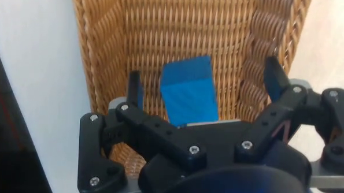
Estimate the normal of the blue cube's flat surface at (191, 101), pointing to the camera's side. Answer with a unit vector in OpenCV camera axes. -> [-0.08, 0.48, -0.88]
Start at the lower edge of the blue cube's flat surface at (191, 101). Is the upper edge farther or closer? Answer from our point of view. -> closer
